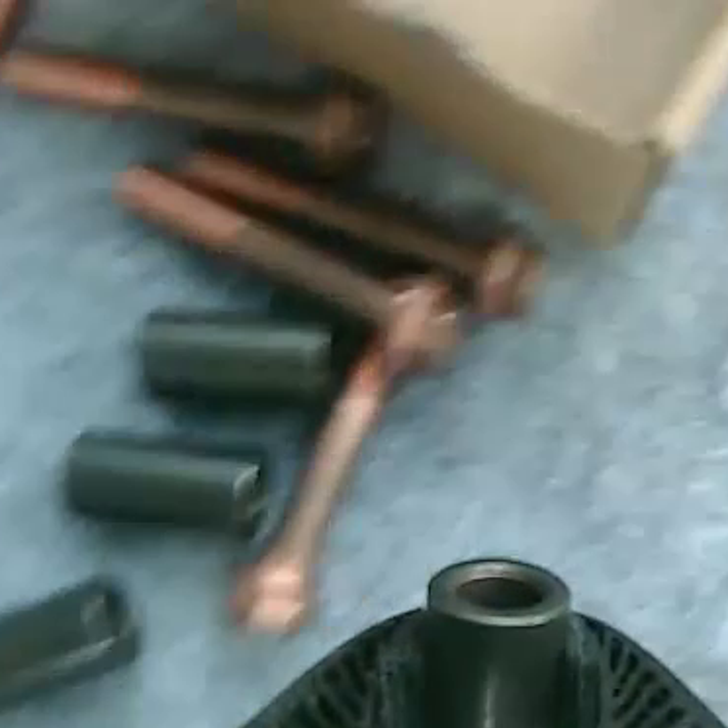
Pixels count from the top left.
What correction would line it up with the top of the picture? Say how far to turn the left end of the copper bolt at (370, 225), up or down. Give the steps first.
Ends: left (184, 159); right (537, 285)
Result: turn it 20 degrees down
